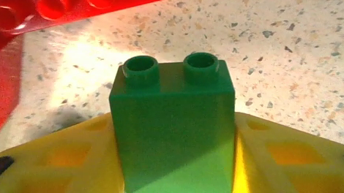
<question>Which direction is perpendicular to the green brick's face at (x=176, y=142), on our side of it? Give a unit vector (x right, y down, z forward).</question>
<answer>x=0.01, y=0.55, z=-0.83</answer>
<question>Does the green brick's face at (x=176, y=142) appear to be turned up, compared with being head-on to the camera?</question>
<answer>nope</answer>
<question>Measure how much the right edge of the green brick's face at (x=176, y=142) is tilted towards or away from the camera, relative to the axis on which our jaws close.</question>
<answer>away by 1 degree</answer>
